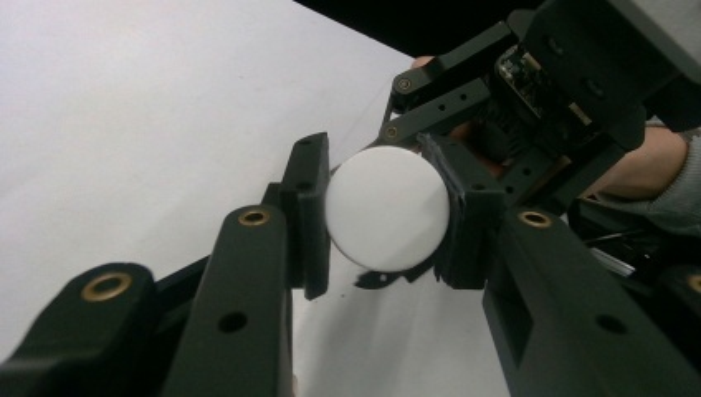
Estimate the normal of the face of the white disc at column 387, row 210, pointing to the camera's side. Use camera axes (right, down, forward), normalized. [-0.02, -0.14, -0.99]
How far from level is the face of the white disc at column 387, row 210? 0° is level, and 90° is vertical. 38 degrees
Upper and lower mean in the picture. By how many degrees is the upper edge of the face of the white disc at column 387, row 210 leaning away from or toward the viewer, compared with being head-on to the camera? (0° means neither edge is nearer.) 6 degrees away from the viewer
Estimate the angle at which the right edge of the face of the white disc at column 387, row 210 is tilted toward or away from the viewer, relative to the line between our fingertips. 1 degree toward the viewer
